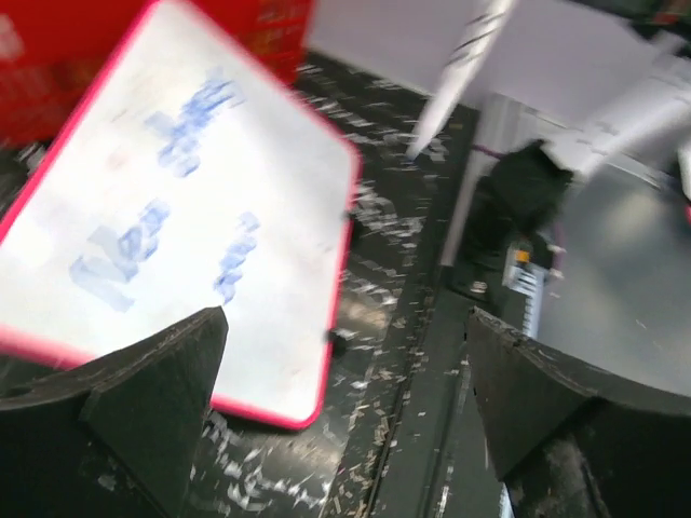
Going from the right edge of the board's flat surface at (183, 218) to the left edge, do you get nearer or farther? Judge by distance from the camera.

Nearer.

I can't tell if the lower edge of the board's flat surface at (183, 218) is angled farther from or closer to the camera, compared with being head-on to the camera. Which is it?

Closer to the camera.

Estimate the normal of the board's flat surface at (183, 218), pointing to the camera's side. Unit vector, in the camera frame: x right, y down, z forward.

x=0.71, y=-0.25, z=-0.66

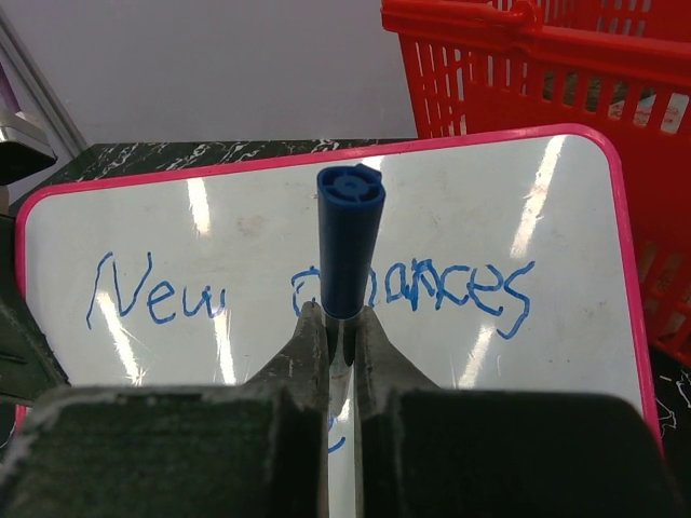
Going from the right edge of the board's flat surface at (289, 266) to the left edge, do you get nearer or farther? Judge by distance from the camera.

Farther.

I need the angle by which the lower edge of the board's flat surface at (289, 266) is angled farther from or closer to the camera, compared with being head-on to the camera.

Closer to the camera by 4 degrees.

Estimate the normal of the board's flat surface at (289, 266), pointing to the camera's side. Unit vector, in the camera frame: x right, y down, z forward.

x=-0.12, y=-0.09, z=-0.99

